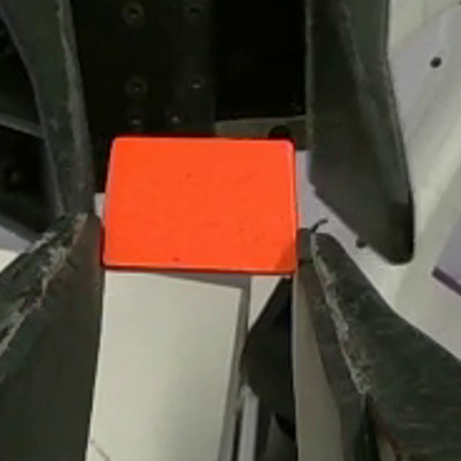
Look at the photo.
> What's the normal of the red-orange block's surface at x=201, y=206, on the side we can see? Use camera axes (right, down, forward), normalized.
x=0.02, y=-0.54, z=-0.84
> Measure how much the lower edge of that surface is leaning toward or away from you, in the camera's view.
Toward by 34°.
